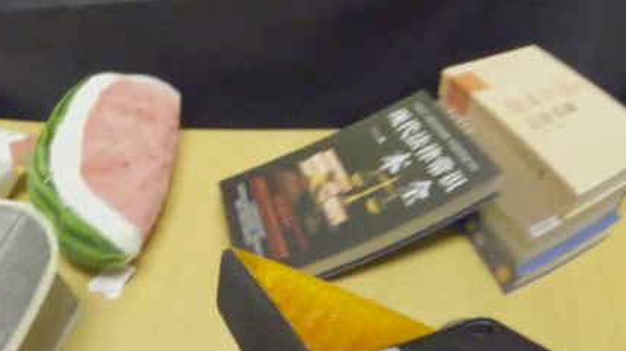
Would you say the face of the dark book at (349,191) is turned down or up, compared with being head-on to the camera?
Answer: Up.
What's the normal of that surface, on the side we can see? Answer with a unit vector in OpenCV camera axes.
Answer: x=-0.28, y=-0.59, z=-0.75
